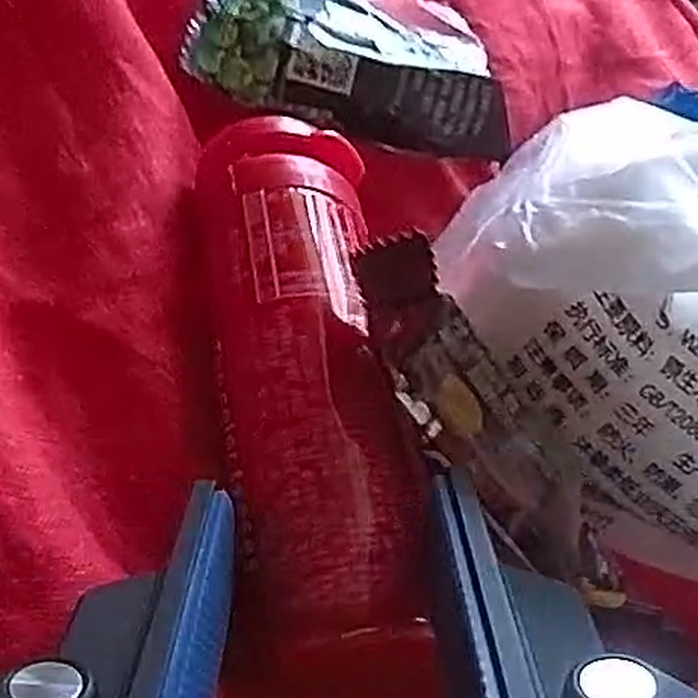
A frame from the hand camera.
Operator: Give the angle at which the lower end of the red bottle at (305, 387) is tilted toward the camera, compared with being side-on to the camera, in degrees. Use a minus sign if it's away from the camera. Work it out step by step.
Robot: Ends: lower (347, 658); upper (264, 115)
Axis, upper to lower (right, down, forward): [0.16, 0.86, -0.48]
Result: 30
